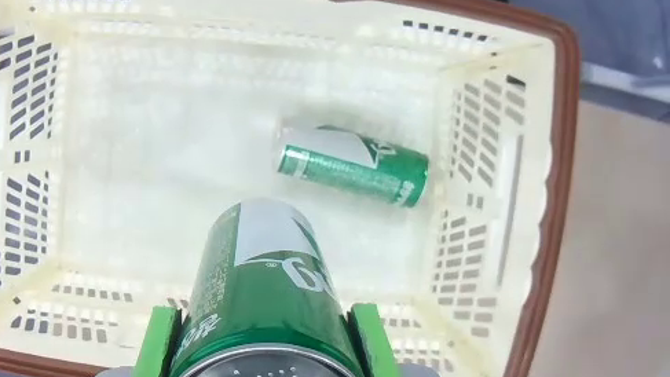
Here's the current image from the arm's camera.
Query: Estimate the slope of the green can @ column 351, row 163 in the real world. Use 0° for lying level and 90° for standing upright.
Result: 0 degrees.
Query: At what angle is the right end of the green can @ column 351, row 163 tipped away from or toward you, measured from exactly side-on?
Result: 12 degrees away.
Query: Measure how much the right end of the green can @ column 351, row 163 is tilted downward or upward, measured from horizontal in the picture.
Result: 14 degrees down.
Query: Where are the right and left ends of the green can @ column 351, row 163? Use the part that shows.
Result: column 425, row 183 and column 276, row 145
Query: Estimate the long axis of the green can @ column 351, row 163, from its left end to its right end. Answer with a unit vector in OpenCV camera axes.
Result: (0.95, 0.24, 0.18)
